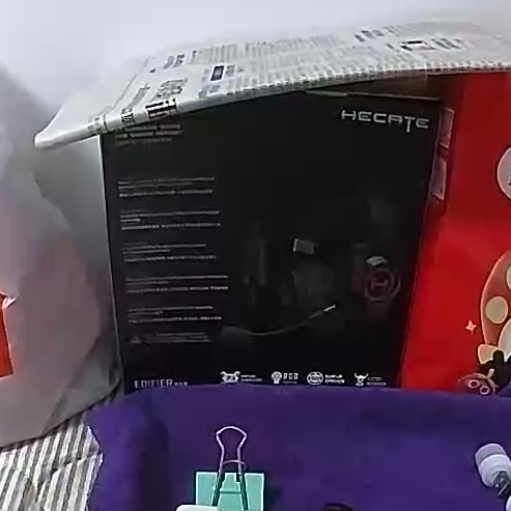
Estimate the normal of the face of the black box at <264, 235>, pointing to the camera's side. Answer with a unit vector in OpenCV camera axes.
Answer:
x=0.04, y=0.36, z=-0.93
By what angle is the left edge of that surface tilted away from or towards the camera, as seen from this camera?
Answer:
towards by 3°
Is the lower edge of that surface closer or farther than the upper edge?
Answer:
farther
